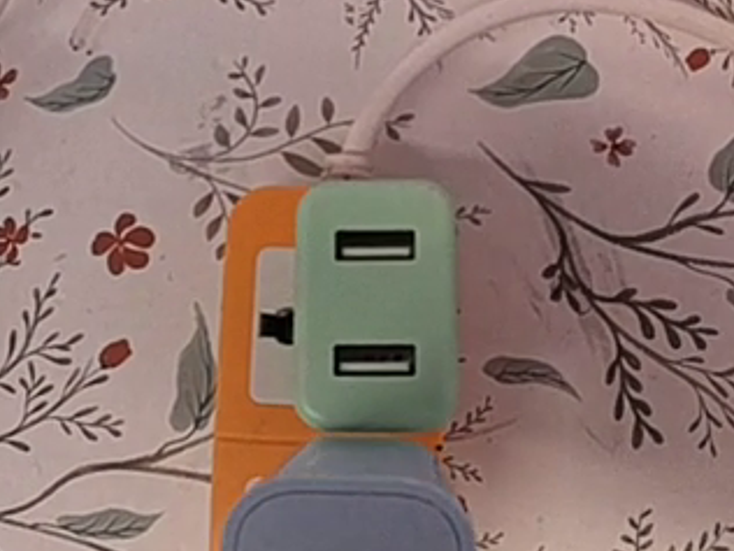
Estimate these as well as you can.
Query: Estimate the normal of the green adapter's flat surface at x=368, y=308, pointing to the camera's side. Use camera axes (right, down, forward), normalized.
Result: (-0.07, -0.16, -0.99)
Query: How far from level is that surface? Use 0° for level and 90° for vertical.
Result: 0°
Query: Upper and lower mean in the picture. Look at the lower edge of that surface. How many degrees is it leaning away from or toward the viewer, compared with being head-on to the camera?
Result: Toward the viewer by 7°
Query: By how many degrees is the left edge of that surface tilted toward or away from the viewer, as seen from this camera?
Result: Away from the viewer by 4°
